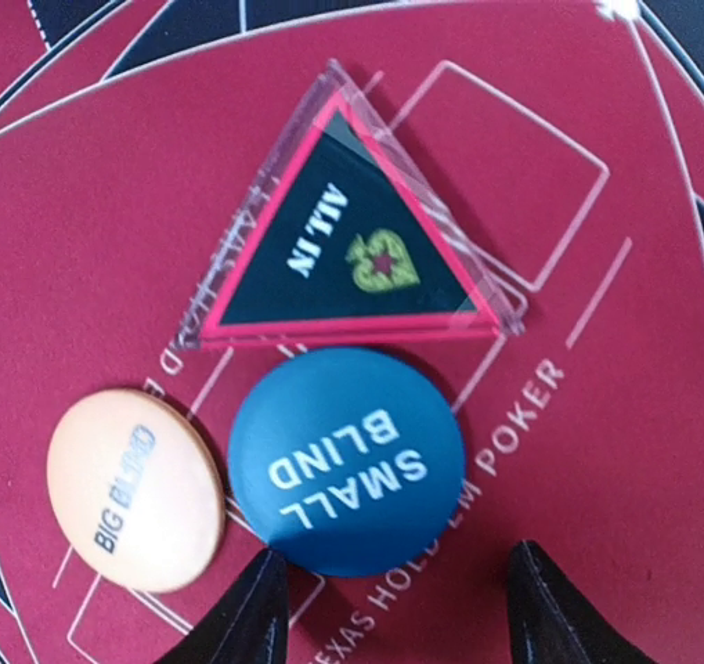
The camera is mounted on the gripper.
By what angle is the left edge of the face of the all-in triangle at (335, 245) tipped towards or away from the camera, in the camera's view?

7° away from the camera

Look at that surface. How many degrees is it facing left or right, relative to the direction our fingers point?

0°

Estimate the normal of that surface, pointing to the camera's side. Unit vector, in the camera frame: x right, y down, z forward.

[-0.09, -0.01, -1.00]

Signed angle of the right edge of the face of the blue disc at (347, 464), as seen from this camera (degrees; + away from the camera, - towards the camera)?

-6

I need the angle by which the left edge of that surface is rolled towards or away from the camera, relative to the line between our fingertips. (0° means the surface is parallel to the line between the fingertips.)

0°

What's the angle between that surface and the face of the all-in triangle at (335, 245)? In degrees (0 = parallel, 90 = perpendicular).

2°

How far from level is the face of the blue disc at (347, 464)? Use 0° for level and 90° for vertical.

0°

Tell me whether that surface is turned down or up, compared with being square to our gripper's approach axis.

up

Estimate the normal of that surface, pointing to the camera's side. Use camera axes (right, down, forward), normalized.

[-0.10, -0.04, -0.99]

